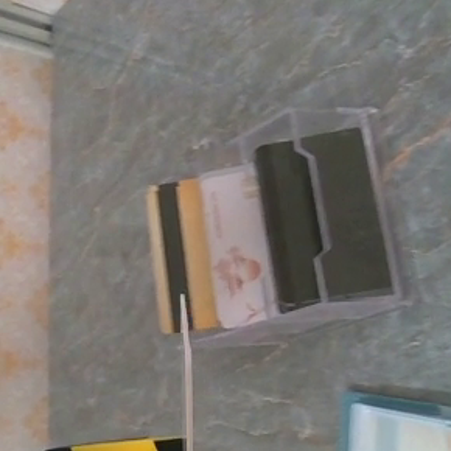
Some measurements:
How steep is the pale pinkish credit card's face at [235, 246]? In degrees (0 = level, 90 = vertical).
36°
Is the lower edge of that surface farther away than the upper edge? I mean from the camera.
no
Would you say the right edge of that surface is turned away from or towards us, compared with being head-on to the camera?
towards us
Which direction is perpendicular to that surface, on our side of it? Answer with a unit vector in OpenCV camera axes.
(-0.28, -0.30, -0.91)
